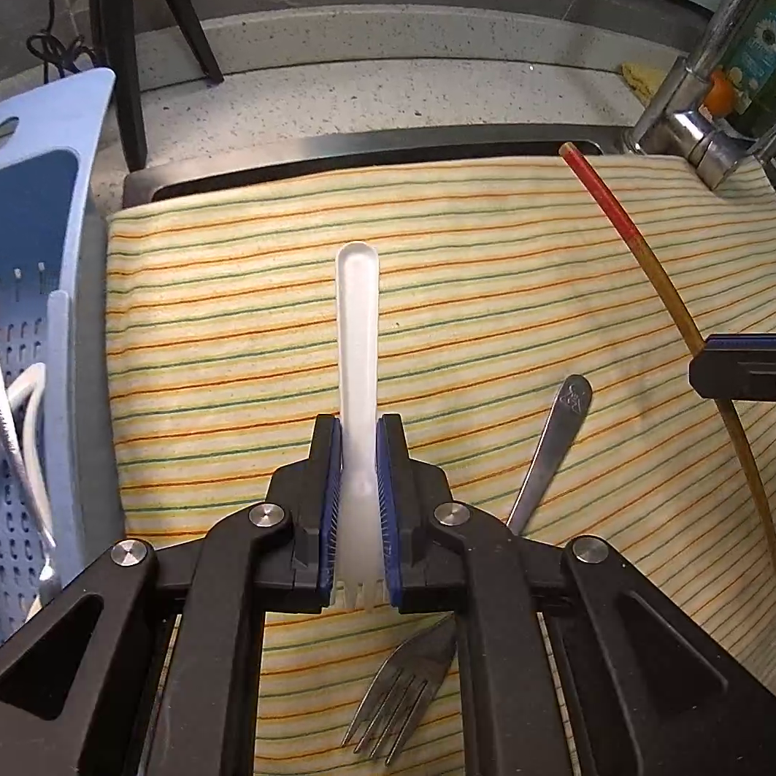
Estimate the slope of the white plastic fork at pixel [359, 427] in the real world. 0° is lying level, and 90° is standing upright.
6 degrees
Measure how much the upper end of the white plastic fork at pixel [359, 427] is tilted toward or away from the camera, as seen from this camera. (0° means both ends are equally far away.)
away from the camera by 7 degrees
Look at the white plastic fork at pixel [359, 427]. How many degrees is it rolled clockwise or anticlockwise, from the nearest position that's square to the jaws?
anticlockwise by 1 degree
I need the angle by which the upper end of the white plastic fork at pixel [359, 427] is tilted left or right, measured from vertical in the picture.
left by 1 degree
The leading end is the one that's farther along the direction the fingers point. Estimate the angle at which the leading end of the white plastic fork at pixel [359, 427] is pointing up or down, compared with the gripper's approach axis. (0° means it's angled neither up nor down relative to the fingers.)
up by 55 degrees
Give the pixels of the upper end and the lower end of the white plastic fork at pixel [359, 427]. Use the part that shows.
[357, 241] and [361, 610]
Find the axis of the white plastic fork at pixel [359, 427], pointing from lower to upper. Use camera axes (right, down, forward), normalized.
[-0.03, -0.98, 0.18]
